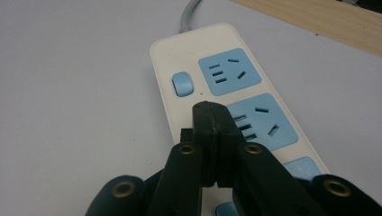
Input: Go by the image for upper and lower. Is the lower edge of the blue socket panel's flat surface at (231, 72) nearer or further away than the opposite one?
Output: nearer
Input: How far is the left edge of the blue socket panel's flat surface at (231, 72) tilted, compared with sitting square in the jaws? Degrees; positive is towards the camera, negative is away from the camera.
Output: -5
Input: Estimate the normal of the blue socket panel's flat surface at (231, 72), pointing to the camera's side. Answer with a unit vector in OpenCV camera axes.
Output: x=-0.09, y=-0.50, z=-0.86
